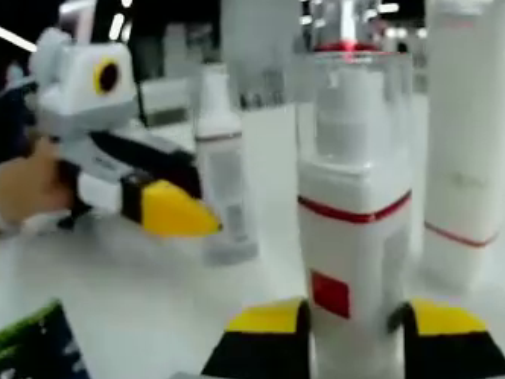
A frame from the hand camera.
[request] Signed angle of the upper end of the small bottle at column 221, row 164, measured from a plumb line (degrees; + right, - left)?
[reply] -1
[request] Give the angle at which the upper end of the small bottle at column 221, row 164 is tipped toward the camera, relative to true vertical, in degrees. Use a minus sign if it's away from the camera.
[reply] -2
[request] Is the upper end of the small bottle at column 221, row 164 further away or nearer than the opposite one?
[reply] nearer
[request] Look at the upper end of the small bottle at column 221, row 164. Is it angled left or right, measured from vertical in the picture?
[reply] left
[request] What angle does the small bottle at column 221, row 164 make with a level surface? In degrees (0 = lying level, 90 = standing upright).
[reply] 88 deg
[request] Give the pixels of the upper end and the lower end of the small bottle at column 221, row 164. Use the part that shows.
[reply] column 210, row 64 and column 241, row 262
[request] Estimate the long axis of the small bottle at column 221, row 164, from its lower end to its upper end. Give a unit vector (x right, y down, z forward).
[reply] x=-0.14, y=-0.92, z=-0.35
